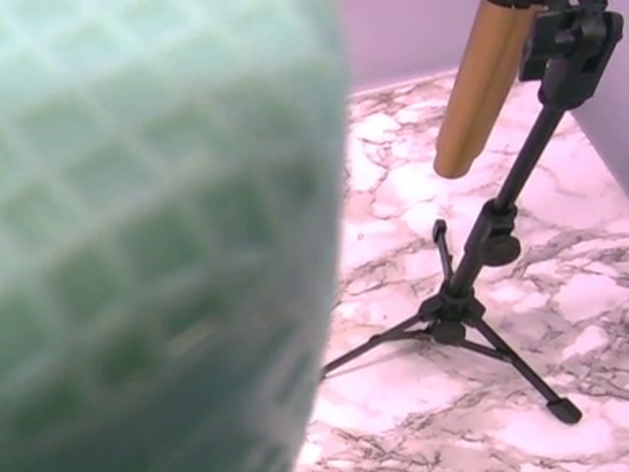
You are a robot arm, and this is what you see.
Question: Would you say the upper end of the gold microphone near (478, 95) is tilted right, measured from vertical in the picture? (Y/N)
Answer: Y

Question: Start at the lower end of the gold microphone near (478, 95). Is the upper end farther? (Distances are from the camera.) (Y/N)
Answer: N

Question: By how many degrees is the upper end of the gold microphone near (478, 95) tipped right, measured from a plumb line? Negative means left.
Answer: -3

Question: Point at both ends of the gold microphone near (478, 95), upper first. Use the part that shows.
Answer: (510, 1) and (450, 178)

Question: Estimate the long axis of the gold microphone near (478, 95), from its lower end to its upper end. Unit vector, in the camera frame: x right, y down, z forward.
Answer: x=0.01, y=-0.56, z=-0.83

